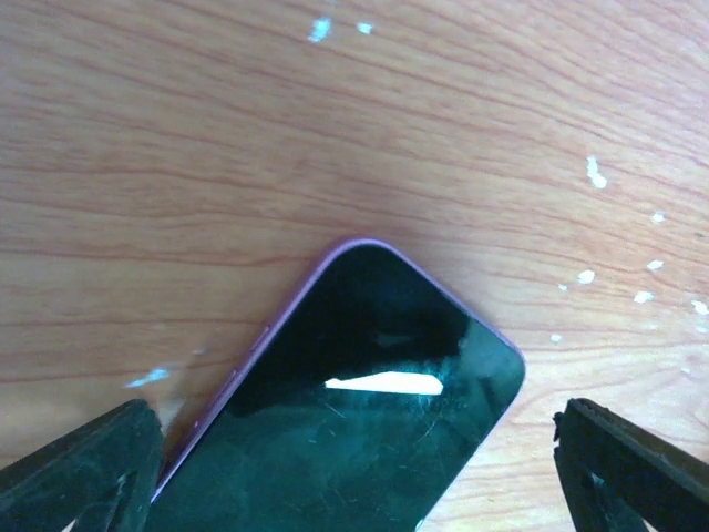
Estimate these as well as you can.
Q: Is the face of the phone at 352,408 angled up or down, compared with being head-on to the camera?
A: Down.
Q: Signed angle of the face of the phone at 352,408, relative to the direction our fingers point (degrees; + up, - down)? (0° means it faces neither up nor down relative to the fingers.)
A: 11
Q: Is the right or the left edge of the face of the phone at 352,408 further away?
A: Right.
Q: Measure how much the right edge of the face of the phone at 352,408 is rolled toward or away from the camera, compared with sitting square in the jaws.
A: Away by 21°.
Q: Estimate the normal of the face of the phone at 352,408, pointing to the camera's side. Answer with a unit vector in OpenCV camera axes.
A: (0.35, 0.22, -0.91)
